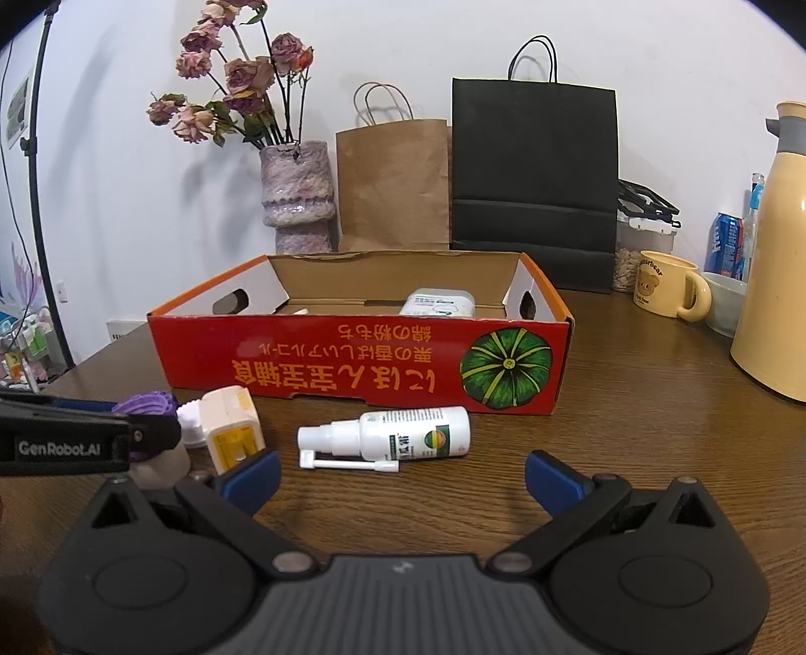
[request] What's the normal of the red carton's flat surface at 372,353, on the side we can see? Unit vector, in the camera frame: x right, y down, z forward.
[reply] (-0.16, 0.42, -0.89)
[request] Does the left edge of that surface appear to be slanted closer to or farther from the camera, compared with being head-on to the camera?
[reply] Farther from the camera.
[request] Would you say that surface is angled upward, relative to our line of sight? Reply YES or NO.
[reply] NO
